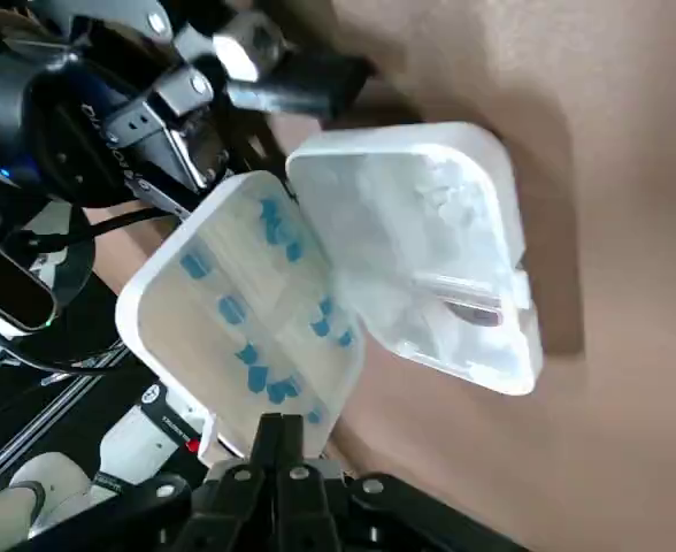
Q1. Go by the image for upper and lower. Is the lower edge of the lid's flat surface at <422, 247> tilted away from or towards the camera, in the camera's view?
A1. Away

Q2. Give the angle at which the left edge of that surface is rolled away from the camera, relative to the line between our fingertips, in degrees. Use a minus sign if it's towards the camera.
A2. 36

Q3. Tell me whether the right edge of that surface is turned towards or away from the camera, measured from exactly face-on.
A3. Towards

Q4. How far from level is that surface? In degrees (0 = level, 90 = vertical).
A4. 3 deg

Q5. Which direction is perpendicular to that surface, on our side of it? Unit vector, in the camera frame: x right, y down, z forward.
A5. x=-0.55, y=0.70, z=-0.46

